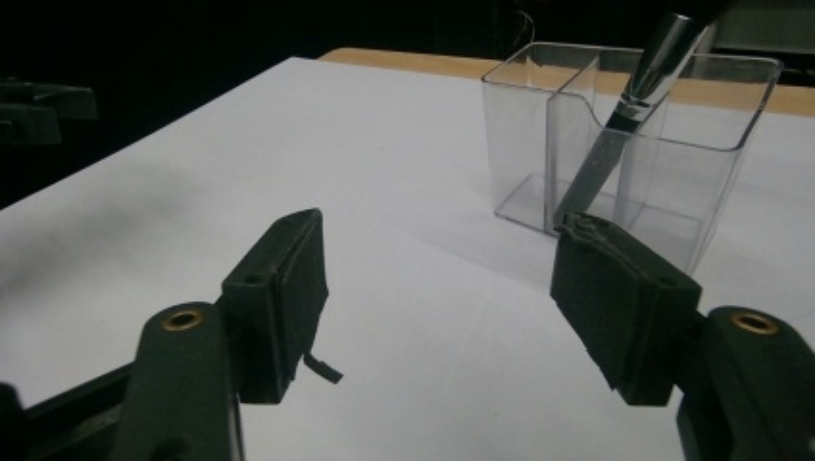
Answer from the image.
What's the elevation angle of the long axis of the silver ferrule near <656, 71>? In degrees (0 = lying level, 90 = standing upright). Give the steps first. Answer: Ends: upper <690, 18>; lower <627, 117>
Axis, lower to upper (right, down, forward): [0.26, -0.75, -0.61]
Up: [-0.19, -0.73, -0.66]
Result: 64°
